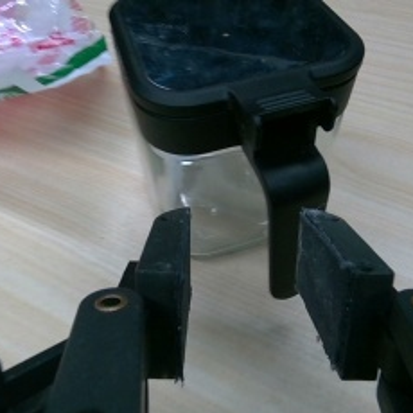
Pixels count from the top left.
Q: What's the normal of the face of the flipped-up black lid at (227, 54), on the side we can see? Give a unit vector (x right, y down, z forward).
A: (-0.04, -0.58, -0.81)
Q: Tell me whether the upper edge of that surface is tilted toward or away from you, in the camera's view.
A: Away from me.
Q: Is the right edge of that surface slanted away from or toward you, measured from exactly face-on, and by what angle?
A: 0°.
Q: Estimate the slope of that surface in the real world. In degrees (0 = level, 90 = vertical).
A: 2°.
